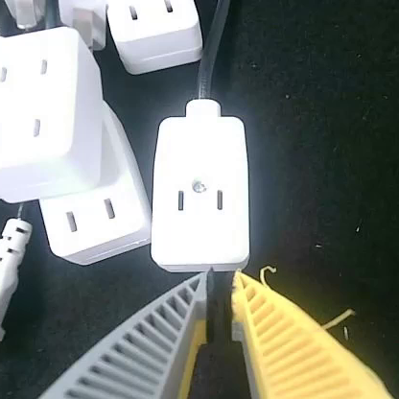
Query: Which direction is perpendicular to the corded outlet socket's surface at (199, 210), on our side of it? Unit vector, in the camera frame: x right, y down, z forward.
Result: (-0.10, -0.34, -0.94)
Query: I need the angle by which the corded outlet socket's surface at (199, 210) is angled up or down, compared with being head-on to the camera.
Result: 18 degrees up
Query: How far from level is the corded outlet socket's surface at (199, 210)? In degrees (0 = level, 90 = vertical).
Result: 2 degrees
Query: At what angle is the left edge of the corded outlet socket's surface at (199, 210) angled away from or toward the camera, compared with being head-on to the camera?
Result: 6 degrees away from the camera
